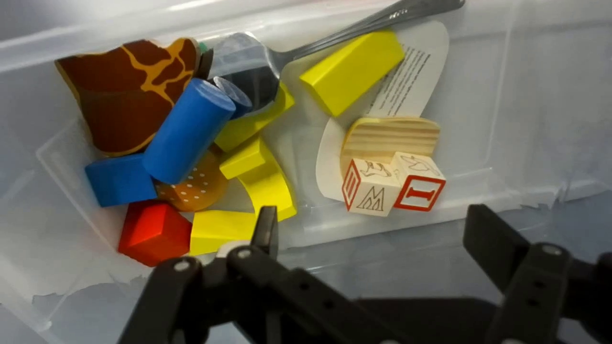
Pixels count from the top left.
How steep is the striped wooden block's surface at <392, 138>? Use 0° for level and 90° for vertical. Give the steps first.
Normal (right, down, forward): [0.10, 0.48, -0.87]
Up: [0.16, 0.59, -0.79]
Result: 8°
